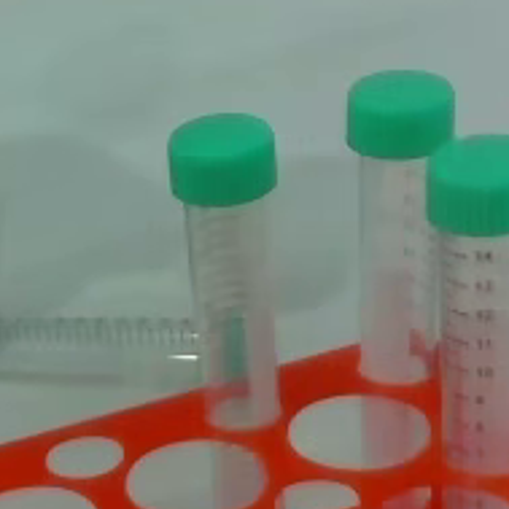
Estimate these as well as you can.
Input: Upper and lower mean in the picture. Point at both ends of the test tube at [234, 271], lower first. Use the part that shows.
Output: [246, 427] and [222, 114]
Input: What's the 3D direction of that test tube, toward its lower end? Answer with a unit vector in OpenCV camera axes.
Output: x=0.06, y=0.81, z=0.58
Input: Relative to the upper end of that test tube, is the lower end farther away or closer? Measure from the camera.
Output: farther away
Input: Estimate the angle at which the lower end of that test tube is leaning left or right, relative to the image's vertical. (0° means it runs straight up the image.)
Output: 4° right
